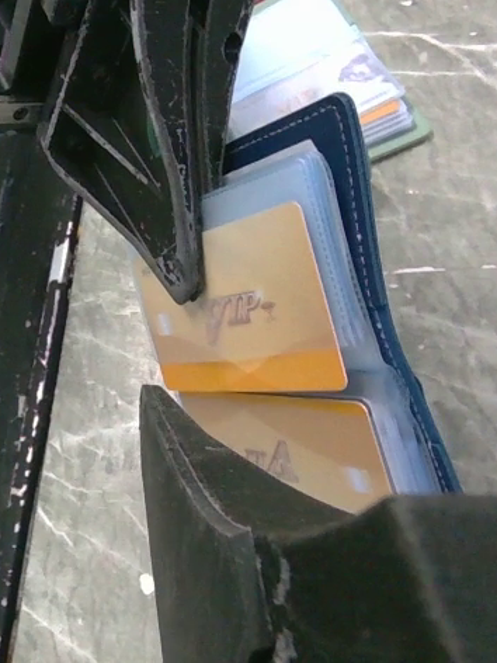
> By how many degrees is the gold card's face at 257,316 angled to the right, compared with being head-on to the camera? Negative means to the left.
-39
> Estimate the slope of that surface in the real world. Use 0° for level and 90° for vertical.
47°
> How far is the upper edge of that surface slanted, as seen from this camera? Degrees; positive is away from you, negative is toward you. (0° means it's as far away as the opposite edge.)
-18
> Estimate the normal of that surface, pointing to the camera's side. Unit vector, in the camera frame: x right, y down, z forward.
[-0.62, 0.26, -0.74]
